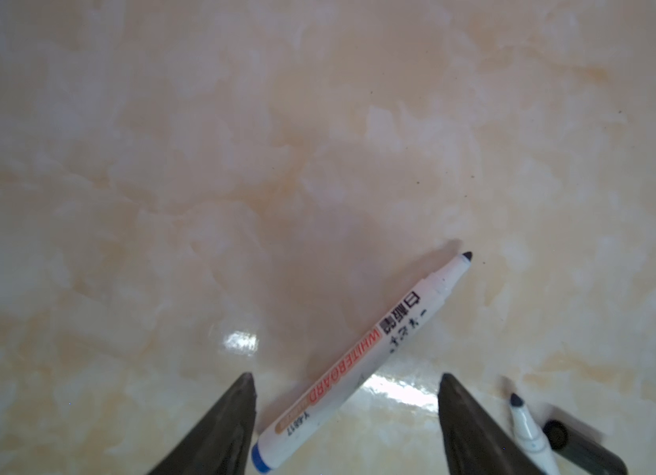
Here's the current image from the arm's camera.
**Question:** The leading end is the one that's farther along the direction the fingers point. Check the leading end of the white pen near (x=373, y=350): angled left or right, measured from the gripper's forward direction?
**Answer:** Right

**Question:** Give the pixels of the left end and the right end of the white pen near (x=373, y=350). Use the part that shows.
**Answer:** (x=255, y=466) and (x=471, y=253)

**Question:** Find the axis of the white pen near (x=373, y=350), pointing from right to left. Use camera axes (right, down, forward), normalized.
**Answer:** [-0.75, 0.66, -0.01]

